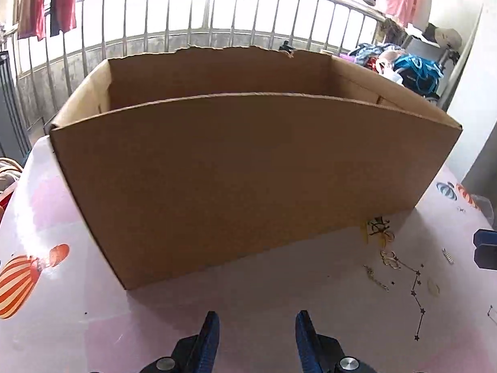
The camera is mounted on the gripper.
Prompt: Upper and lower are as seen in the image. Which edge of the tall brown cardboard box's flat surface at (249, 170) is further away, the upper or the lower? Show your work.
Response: Normal (right, down, forward): [0.37, 0.63, -0.68]
Result: the lower edge

